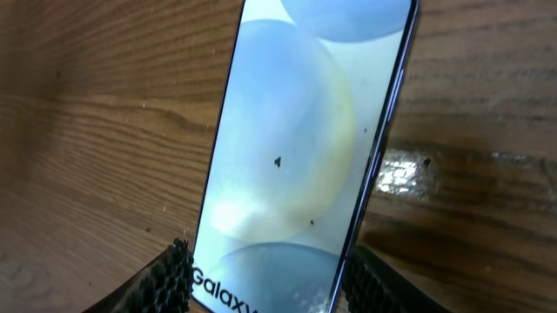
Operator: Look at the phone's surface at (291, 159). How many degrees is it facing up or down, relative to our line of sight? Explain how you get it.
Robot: Normal (right, down, forward): [-0.49, 0.02, -0.87]
Result: 2° down.
